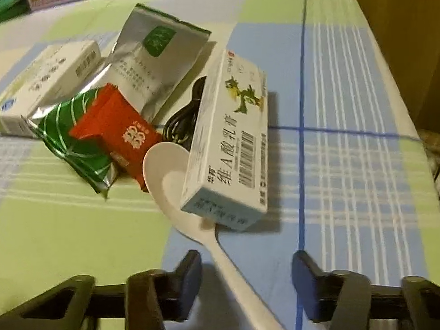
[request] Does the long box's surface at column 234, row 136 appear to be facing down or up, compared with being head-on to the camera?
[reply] Up.
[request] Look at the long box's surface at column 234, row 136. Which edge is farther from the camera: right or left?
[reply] The right edge.
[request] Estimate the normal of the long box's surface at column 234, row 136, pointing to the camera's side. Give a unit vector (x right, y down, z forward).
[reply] x=0.50, y=-0.51, z=-0.70
